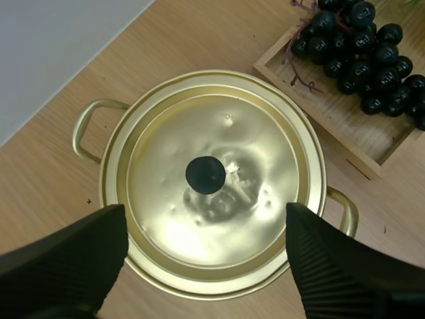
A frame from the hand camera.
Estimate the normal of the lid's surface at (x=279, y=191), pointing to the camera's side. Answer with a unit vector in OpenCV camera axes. x=-0.17, y=-0.13, z=-0.98
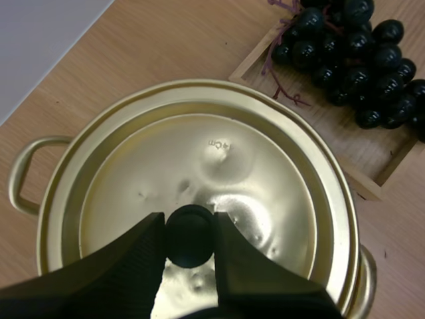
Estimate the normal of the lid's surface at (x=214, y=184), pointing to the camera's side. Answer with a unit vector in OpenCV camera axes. x=-0.06, y=-0.07, z=-1.00
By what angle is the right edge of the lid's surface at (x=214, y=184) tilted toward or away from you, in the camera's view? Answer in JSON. {"direction": "toward", "degrees": 3}
